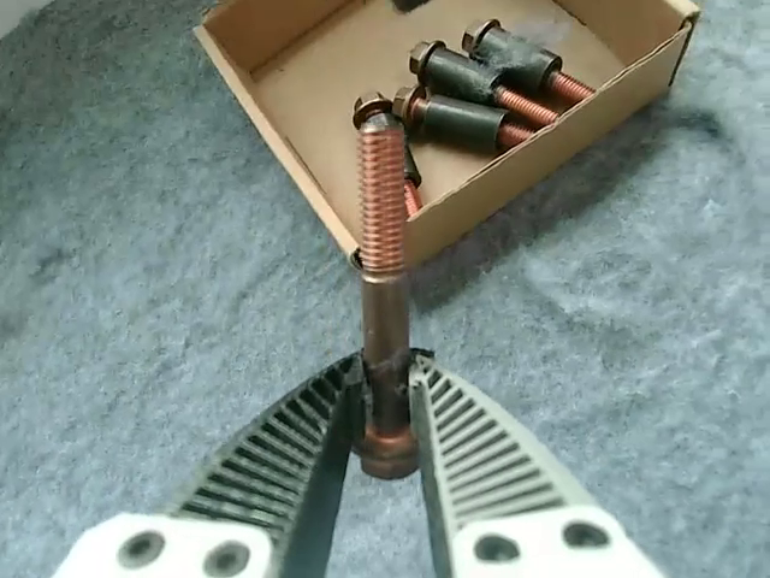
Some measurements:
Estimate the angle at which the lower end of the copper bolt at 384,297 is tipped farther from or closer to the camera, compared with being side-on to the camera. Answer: 21 degrees farther from the camera
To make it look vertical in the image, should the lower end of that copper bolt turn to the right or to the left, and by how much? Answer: turn it 2 degrees to the left
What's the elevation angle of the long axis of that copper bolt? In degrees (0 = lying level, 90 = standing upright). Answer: 37 degrees
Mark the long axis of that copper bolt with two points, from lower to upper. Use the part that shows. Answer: 390,478 and 378,117
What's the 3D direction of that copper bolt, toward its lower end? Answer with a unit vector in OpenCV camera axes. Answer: (0.03, 0.95, 0.30)
